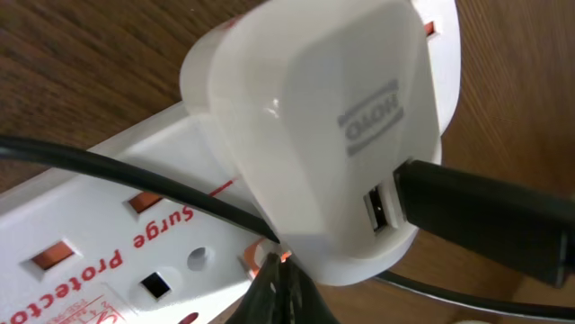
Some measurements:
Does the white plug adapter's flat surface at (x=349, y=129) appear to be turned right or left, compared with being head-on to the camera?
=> right
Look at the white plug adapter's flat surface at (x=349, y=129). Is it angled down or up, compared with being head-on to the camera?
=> down
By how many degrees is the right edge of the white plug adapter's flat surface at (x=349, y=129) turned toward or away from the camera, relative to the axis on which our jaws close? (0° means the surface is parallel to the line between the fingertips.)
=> away from the camera by 30°
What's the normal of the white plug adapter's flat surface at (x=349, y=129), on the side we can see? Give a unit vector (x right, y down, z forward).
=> x=0.50, y=0.26, z=-0.83
